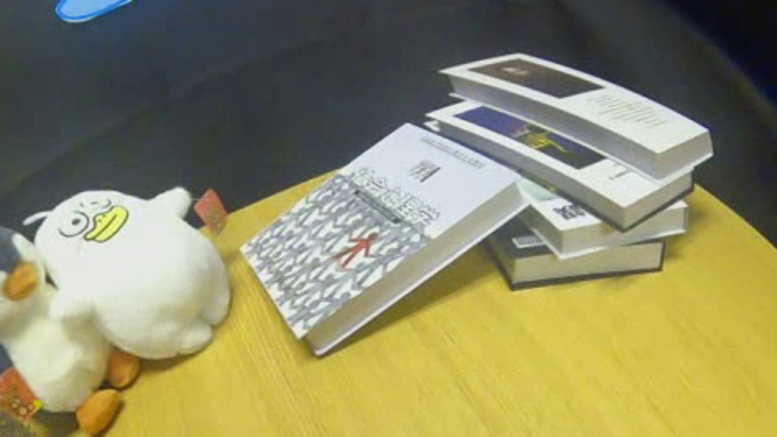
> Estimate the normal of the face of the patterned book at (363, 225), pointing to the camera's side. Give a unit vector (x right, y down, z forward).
x=-0.45, y=-0.66, z=-0.61
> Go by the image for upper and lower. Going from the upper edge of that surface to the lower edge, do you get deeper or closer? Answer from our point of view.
Closer.
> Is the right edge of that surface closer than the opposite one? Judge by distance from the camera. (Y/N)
Y
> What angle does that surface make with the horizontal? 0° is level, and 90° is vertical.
16 degrees.
